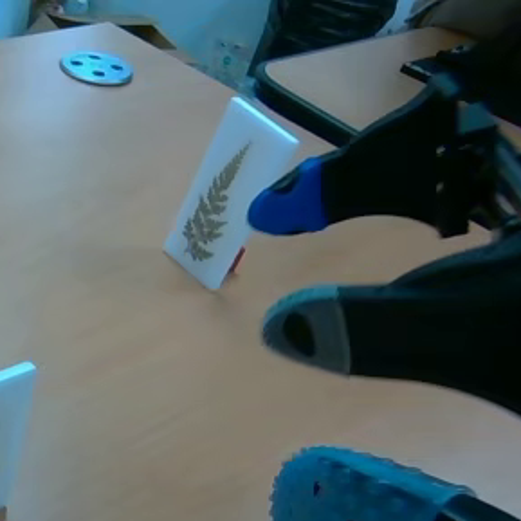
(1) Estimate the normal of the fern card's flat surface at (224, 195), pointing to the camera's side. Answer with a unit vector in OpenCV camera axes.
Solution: x=-0.62, y=0.15, z=-0.77
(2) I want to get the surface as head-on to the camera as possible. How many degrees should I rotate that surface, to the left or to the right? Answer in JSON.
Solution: {"turn": "right", "degrees": 41}
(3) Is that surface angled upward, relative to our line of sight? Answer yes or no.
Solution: No.
